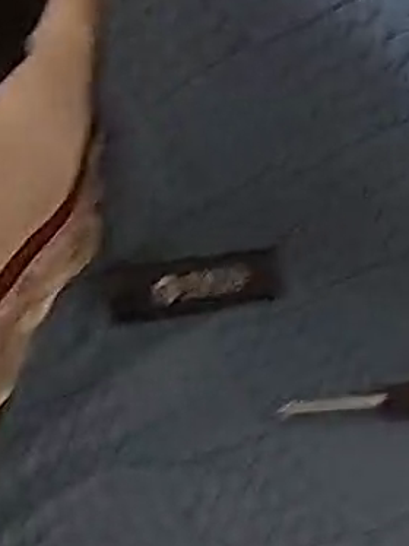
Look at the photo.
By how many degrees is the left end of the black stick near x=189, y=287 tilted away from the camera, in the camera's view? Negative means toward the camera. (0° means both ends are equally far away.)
-7
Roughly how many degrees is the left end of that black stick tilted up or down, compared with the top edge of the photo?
down by 9 degrees
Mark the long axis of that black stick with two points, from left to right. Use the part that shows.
x=98, y=301 and x=280, y=272
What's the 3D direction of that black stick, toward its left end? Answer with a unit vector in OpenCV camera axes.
[-0.98, 0.14, -0.14]
